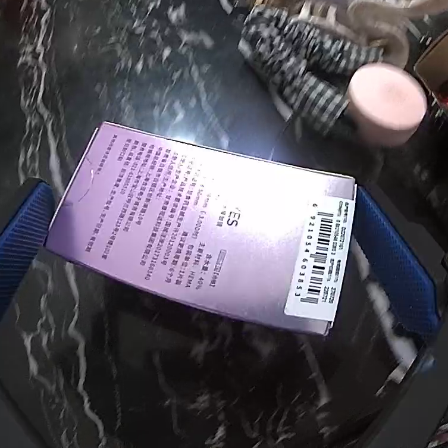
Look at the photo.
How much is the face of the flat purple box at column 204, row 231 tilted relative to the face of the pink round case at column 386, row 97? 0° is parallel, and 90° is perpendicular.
8 degrees
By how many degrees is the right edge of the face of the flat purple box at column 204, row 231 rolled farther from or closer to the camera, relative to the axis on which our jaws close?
closer to the camera by 6 degrees
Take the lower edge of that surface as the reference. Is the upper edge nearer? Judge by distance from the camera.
no
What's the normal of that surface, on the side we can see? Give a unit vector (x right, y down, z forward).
(-0.03, -0.28, -0.96)
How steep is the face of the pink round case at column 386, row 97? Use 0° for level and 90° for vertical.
0 degrees
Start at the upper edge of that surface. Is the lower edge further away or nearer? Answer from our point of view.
nearer
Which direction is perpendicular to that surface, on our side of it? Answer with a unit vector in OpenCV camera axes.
(0.07, -0.37, -0.93)
